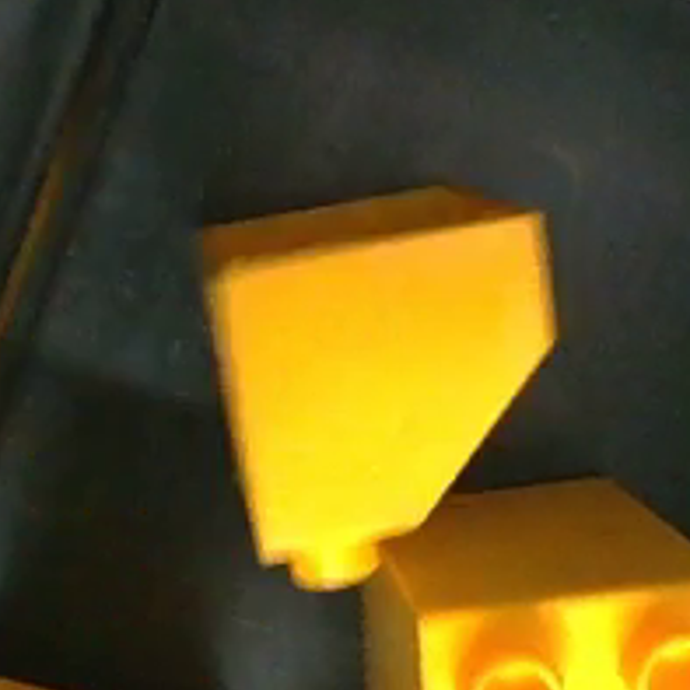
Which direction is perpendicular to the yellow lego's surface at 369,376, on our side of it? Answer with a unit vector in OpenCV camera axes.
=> [0.12, 0.17, -0.98]
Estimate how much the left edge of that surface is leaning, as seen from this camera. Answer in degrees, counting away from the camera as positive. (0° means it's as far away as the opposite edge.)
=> -8
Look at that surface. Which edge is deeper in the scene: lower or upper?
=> Lower
